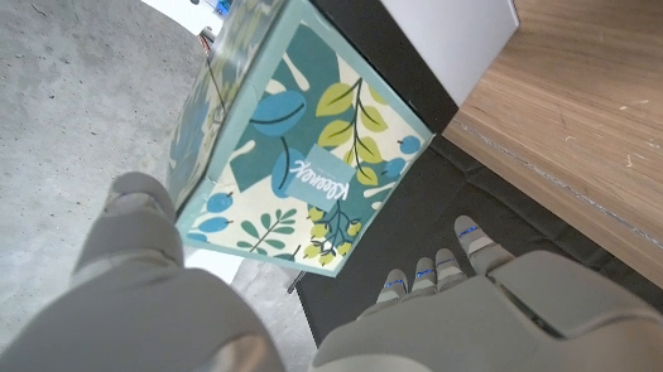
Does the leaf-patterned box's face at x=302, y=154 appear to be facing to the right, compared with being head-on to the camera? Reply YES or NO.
YES
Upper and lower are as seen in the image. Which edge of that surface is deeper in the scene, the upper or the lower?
The lower edge.
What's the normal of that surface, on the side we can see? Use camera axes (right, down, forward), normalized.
(0.35, 0.50, -0.79)
